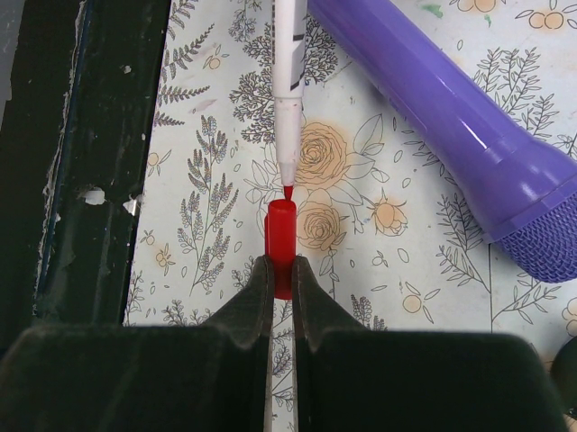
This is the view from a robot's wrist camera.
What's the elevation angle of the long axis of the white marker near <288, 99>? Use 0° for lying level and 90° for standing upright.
36°

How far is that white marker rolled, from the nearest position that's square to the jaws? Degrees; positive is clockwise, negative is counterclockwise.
0

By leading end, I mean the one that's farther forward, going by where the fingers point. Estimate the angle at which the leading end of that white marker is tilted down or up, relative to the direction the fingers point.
up by 70°

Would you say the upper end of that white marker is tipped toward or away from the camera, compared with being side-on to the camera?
toward the camera

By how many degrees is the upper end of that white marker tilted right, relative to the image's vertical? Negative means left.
0

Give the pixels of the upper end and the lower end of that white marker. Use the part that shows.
<288, 0> and <288, 185>

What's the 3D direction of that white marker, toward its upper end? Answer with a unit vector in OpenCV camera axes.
(0.00, -0.87, -0.49)

